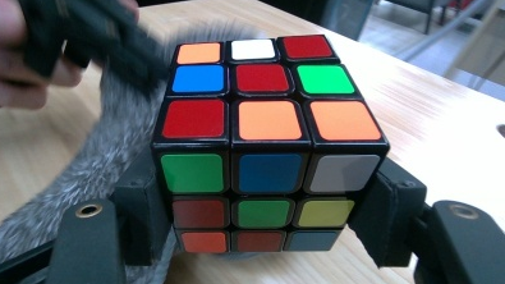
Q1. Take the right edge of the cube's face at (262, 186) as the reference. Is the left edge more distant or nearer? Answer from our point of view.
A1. nearer

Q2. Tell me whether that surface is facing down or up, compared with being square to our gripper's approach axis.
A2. down

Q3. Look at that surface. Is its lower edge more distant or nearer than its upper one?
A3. more distant

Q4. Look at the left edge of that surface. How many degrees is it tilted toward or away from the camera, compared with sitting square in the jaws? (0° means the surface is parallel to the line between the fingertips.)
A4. 2° toward the camera

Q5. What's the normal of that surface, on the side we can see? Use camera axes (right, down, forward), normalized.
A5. (0.08, 0.65, -0.75)

